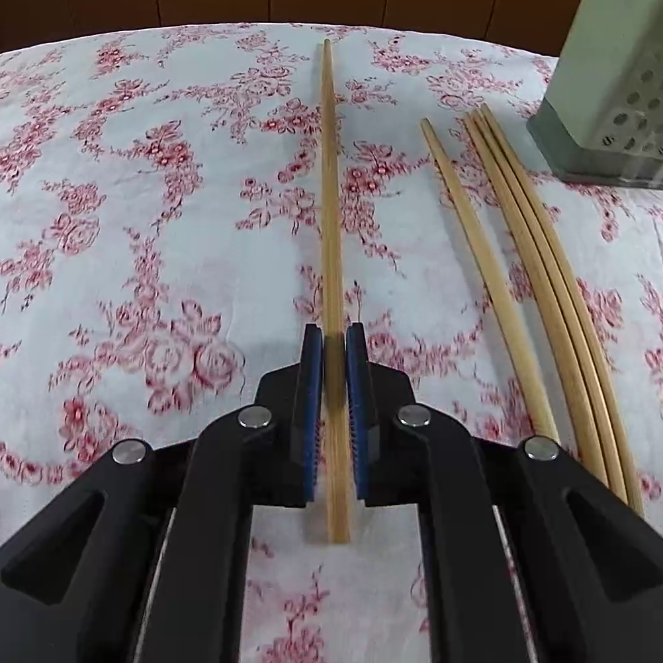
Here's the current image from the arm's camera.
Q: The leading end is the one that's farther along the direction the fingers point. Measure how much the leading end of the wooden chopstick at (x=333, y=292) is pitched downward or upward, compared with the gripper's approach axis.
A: 37 deg upward
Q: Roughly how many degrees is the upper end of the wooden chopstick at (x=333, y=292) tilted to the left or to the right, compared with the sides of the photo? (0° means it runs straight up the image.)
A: 2 deg to the left
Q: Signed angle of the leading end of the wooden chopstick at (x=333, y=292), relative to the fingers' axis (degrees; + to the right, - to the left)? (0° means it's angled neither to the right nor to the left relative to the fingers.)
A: -2
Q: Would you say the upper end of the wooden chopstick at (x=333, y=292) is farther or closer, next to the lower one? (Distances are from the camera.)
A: Farther
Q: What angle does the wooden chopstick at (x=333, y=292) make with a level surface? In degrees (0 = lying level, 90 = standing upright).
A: 0 deg
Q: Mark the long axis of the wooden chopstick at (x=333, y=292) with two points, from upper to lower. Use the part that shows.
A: (x=326, y=39) and (x=340, y=543)
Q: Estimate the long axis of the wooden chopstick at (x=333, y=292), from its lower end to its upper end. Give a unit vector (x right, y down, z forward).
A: [-0.02, -0.91, 0.41]
